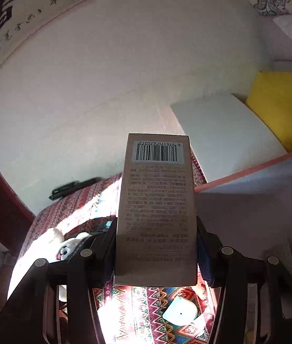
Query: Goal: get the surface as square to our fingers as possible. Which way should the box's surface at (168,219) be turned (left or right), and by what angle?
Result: Turn it left by 2 degrees
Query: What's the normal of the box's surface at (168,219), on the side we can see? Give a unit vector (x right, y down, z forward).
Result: (-0.02, -0.40, -0.91)
